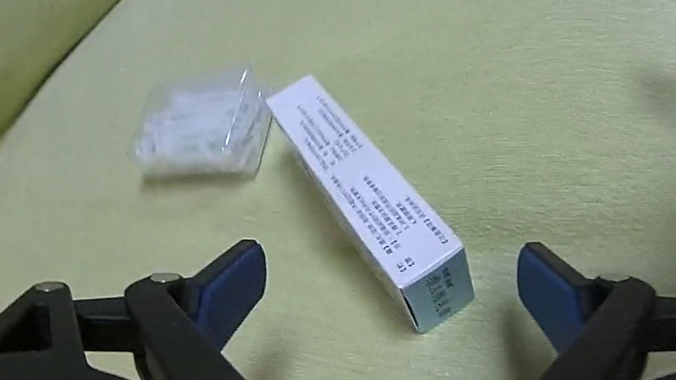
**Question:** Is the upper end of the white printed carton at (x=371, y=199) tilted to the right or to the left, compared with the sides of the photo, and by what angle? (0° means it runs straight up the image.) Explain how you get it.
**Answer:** Ends: upper (x=285, y=84); lower (x=459, y=312)
Result: left by 37°

